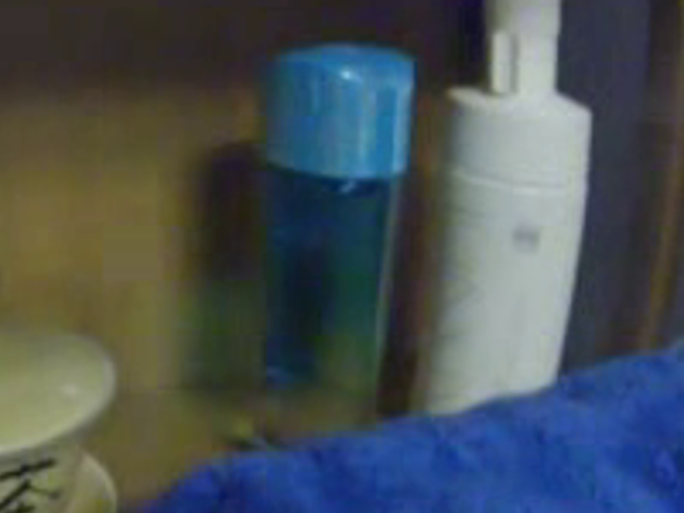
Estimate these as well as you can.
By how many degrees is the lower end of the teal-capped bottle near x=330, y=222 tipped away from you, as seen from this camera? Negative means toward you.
17
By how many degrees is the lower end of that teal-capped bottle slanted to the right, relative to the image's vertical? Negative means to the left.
-4
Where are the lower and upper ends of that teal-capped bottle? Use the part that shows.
x=312, y=400 and x=338, y=43
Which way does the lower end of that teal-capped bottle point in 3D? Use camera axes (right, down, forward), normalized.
(-0.10, 0.94, 0.32)
